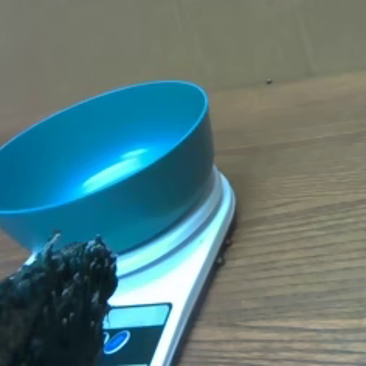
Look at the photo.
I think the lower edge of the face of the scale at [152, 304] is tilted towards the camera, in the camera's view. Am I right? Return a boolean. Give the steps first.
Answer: Normal (right, down, forward): [-0.35, -0.75, -0.56]
Result: True
